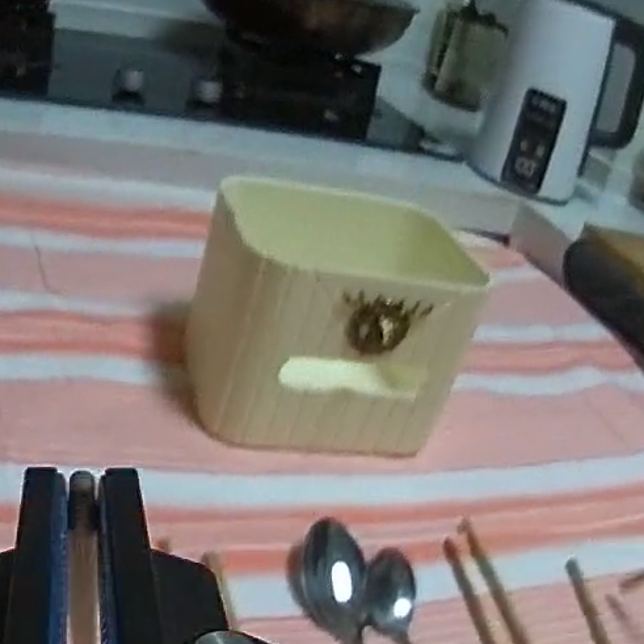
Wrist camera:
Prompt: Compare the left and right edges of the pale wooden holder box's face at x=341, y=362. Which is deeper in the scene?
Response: right

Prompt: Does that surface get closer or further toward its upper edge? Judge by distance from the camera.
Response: closer

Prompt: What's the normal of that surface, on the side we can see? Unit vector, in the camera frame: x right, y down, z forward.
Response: (0.27, 0.52, -0.81)

